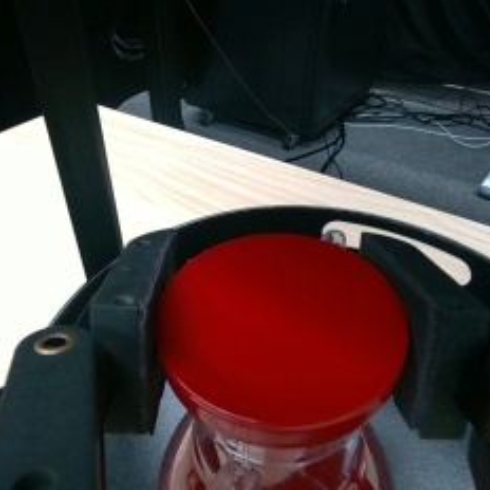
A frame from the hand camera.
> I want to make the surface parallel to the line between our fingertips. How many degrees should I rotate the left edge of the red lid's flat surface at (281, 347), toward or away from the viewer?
0°
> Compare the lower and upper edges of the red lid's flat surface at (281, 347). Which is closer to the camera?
Lower
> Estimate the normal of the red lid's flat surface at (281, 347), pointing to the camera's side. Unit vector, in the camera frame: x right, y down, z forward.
x=0.03, y=-0.75, z=-0.66
